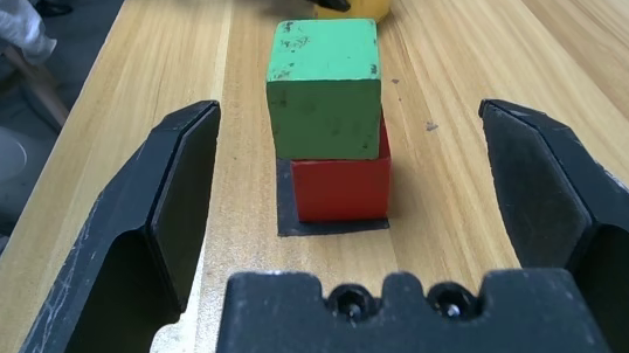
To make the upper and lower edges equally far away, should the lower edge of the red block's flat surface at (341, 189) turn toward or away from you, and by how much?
turn it toward me by 49 degrees

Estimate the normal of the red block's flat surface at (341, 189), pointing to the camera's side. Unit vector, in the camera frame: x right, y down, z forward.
x=0.02, y=0.74, z=-0.67

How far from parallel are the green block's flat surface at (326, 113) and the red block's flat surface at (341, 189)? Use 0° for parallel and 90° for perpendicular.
2 degrees

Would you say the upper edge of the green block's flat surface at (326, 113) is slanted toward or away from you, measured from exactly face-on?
toward me

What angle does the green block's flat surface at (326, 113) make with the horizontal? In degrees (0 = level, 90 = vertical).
88 degrees

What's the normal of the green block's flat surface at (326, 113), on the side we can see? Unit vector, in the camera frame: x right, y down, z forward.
x=-0.01, y=0.74, z=-0.67

